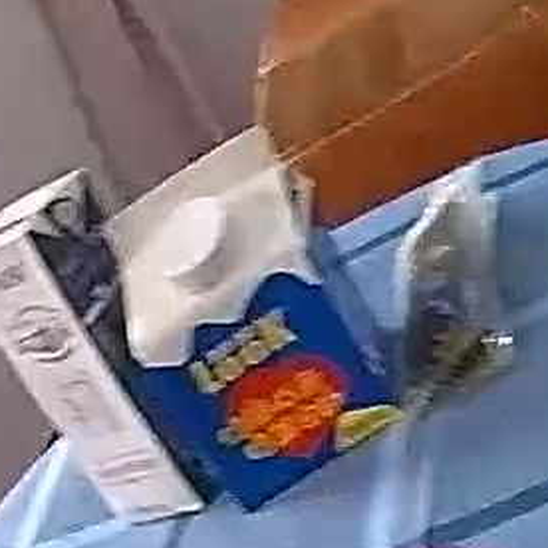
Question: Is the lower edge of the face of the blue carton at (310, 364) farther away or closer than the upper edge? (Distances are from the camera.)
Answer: Farther away.

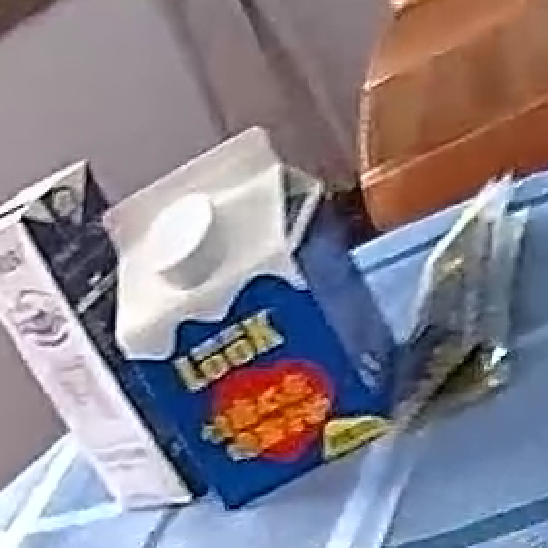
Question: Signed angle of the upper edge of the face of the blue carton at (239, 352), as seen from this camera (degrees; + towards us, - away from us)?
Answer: 24

